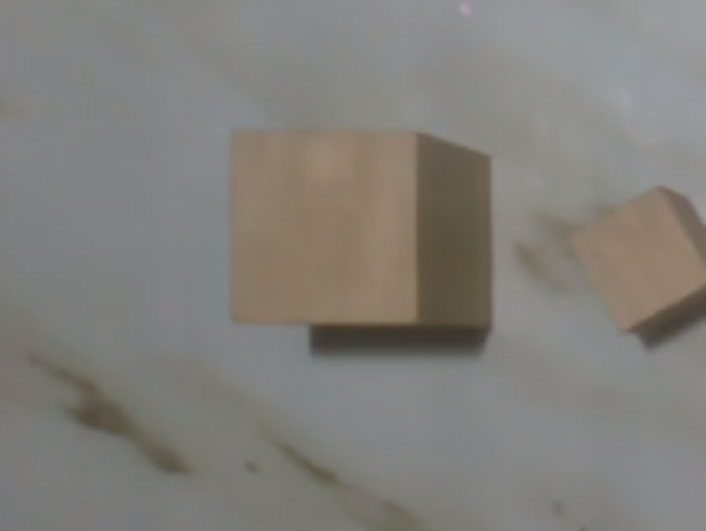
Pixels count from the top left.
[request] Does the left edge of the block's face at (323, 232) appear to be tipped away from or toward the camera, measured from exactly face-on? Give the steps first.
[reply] Normal (right, down, forward): x=-0.44, y=-0.05, z=-0.90
Result: Away from the camera
